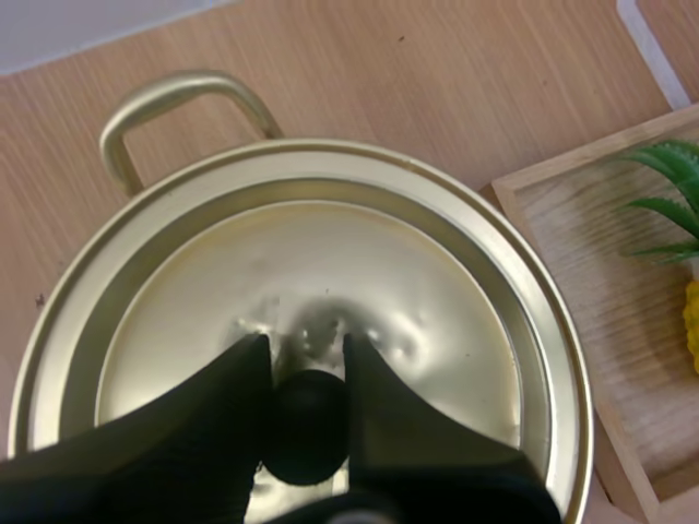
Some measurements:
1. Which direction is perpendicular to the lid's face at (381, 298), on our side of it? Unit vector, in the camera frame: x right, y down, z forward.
[0.01, -0.14, -0.99]
